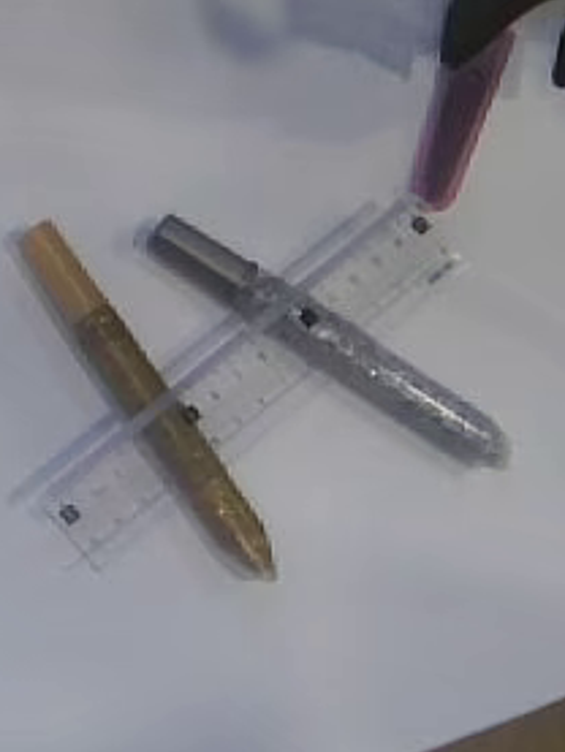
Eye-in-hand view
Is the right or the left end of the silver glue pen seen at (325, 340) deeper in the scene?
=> The right end
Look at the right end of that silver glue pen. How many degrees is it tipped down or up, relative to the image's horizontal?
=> 34 deg down
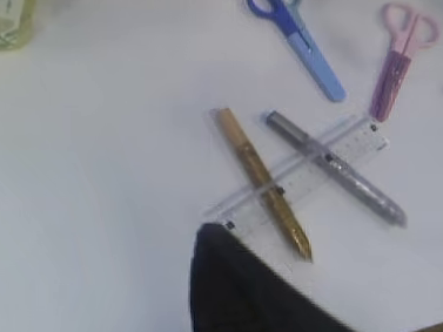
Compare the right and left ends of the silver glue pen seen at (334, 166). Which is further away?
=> The right end
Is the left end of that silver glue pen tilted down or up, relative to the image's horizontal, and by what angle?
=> 39 deg up
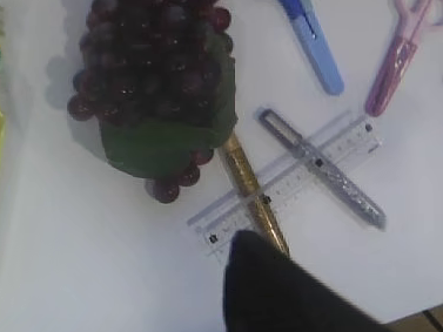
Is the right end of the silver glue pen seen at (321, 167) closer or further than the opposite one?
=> Further
